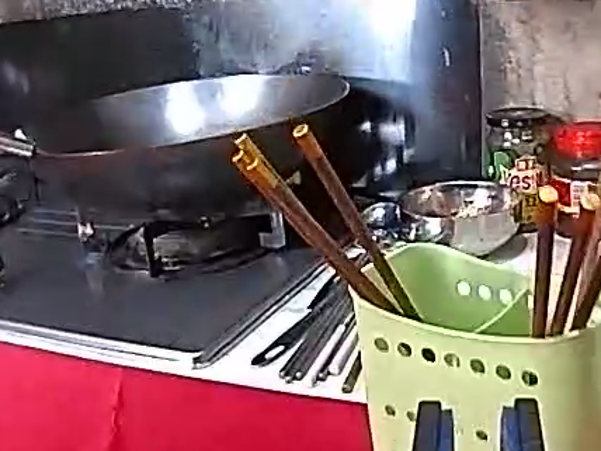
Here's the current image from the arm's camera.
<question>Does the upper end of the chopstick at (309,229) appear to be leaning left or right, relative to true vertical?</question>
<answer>left</answer>
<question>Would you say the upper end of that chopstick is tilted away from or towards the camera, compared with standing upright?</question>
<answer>towards</answer>
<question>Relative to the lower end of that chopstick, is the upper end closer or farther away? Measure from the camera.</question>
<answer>closer</answer>
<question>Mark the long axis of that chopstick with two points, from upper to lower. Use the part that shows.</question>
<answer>(232,143) and (386,313)</answer>
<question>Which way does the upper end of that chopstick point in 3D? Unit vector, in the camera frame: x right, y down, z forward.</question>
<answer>(-0.59, -0.64, -0.48)</answer>
